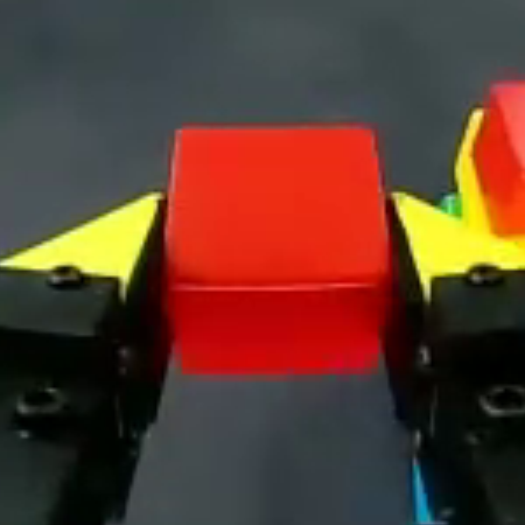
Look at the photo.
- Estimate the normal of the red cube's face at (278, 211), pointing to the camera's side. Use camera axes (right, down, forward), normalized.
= x=-0.03, y=-0.53, z=-0.85
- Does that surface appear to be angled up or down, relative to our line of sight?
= up
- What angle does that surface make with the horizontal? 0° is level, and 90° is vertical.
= 3°
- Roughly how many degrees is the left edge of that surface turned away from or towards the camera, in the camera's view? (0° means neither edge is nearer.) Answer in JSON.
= {"direction": "away", "degrees": 1}
